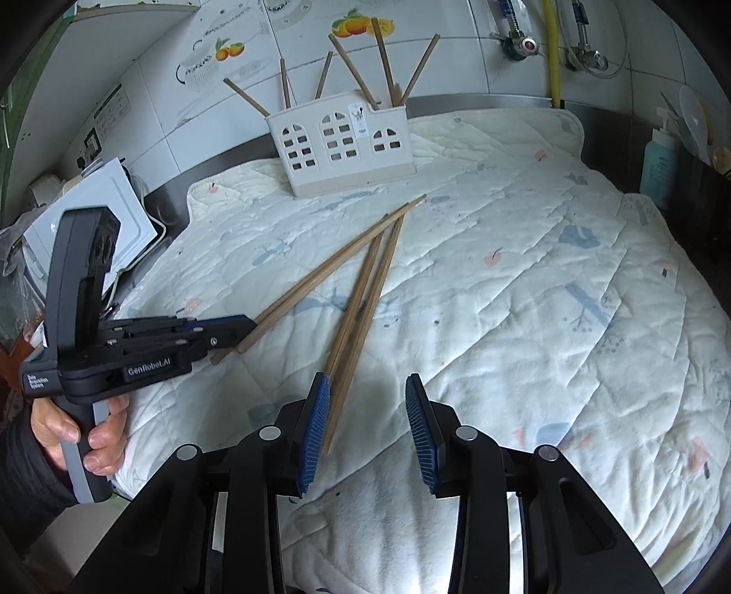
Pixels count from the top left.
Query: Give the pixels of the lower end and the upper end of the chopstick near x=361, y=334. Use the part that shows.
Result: x=320, y=451 and x=401, y=216
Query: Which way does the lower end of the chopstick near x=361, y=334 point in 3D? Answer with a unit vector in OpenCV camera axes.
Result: x=-0.26, y=0.70, z=-0.67
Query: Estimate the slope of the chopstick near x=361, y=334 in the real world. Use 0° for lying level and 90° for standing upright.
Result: 1°
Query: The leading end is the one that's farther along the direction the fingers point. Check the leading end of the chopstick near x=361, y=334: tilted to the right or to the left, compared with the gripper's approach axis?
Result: right
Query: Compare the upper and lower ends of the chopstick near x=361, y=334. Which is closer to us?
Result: lower
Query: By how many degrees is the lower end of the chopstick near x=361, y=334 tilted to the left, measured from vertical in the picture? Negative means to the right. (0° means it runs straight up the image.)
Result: 19
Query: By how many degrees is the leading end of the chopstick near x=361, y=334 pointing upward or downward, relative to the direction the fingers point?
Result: 34° up
